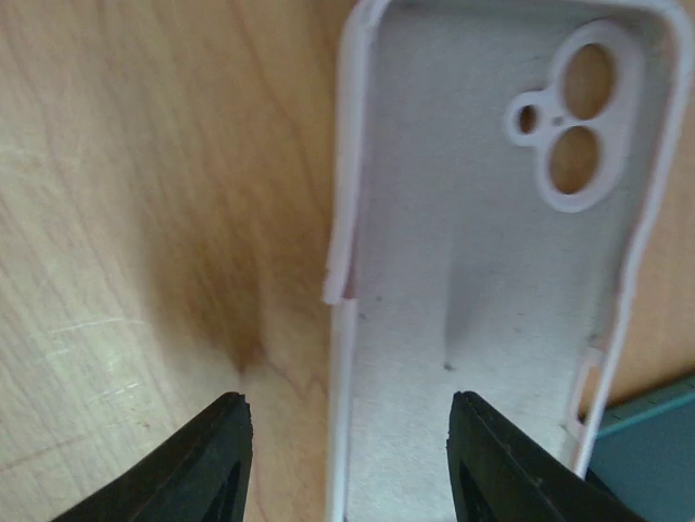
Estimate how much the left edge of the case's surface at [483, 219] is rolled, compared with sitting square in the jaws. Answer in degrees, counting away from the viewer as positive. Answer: -15
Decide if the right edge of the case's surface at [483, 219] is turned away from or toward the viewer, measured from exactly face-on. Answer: away
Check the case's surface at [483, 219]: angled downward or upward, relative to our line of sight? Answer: down
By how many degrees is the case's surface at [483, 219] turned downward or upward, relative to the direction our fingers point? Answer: 3 degrees up
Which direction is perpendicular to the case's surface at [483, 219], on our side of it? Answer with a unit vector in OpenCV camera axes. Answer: [0.26, 0.35, -0.90]
